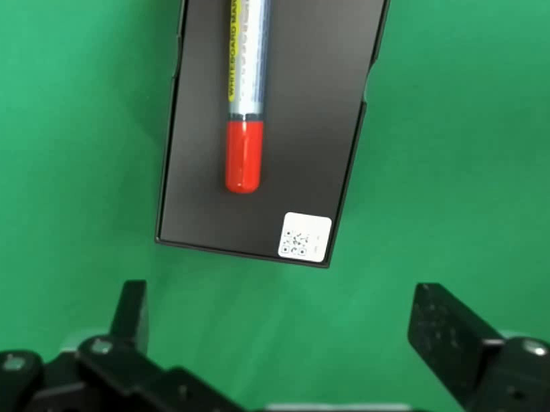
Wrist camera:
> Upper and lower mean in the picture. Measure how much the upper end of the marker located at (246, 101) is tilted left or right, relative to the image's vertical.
3° right
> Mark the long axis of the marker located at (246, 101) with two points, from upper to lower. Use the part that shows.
(251, 0) and (241, 193)
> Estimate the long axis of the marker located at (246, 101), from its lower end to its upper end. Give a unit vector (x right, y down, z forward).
(0.06, -0.98, -0.17)
